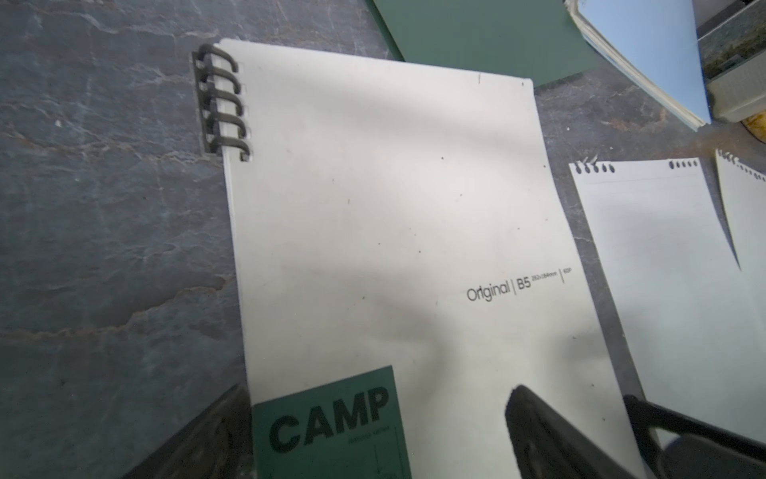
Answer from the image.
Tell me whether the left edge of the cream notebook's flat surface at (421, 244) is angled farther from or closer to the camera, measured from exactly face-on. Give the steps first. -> Normal (right, down, forward): (0.33, -0.24, -0.91)
Result: Closer.
